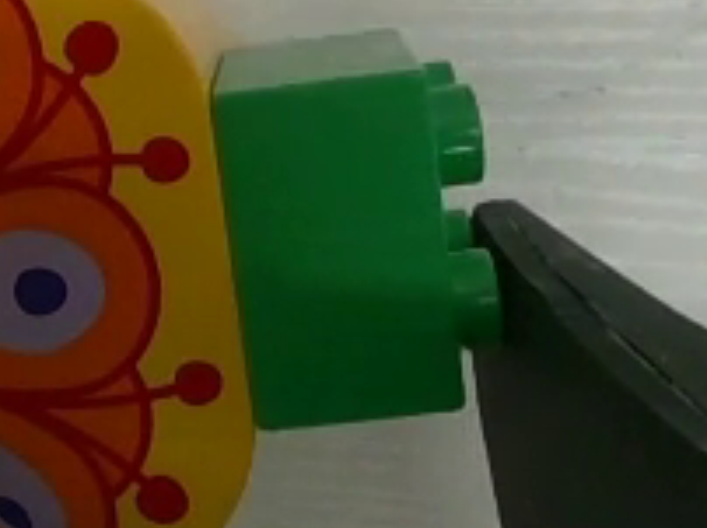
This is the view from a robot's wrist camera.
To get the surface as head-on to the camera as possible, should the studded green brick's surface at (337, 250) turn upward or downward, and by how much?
turn it 16 deg up
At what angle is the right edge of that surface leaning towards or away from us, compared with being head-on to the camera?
3 deg away
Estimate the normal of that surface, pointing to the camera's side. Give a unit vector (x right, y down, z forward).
x=0.06, y=0.28, z=-0.96
